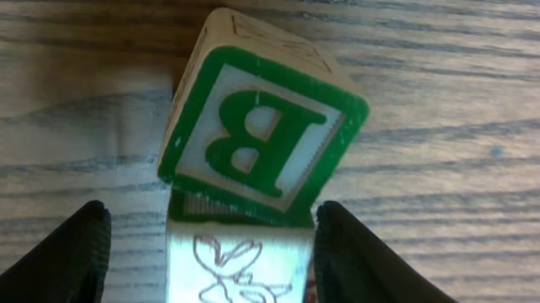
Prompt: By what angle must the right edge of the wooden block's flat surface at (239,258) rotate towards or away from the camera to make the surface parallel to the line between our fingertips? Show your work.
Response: Normal (right, down, forward): x=0.09, y=0.46, z=-0.88
Line between the fingertips: x=0.99, y=0.00, z=0.16
Result: Turn it 3° away from the camera

